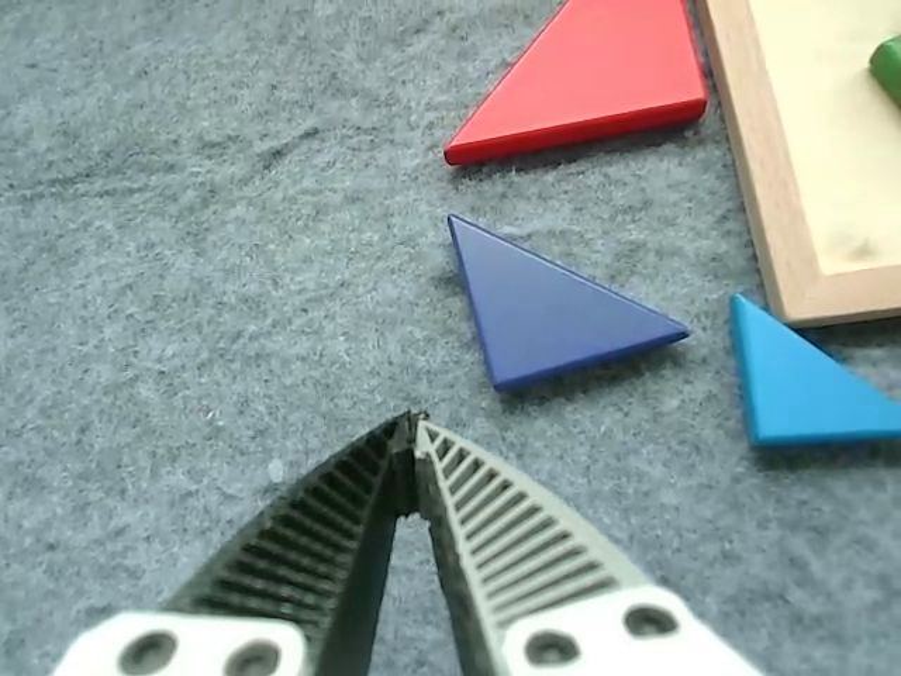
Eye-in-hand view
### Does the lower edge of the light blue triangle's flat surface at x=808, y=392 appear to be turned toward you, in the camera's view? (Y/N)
Y

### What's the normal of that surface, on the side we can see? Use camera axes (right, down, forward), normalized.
(-0.21, -0.30, -0.93)

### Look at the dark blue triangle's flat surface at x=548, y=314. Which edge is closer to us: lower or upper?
Lower.

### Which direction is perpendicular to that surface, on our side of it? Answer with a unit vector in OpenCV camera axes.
(-0.19, -0.25, -0.95)

